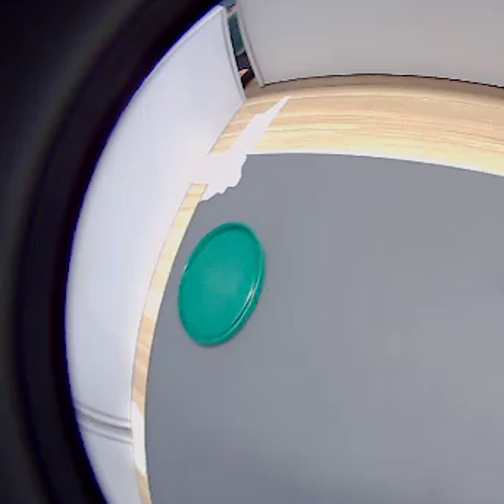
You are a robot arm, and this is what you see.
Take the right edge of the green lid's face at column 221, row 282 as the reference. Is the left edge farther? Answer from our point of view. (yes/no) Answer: yes
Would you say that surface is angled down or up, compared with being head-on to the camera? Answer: up
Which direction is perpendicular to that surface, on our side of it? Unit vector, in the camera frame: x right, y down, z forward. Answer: x=-0.47, y=-0.43, z=-0.77
